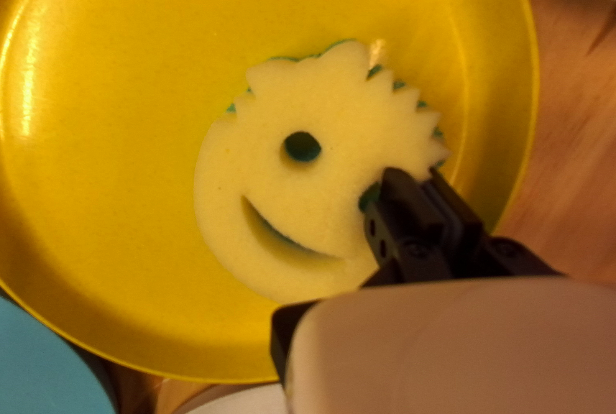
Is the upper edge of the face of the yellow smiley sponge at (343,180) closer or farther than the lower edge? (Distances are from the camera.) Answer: closer
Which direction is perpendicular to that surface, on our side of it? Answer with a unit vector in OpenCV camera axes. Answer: x=-0.07, y=0.22, z=-0.97
